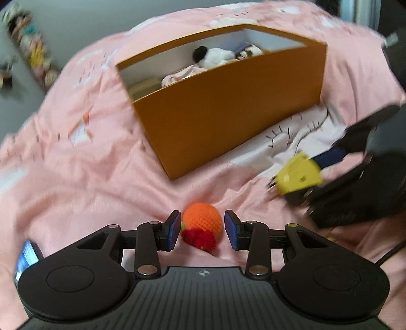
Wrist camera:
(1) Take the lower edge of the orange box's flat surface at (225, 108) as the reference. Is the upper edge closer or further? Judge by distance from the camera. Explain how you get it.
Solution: Normal (right, down, forward): [0.46, 0.60, -0.65]
Result: Closer.
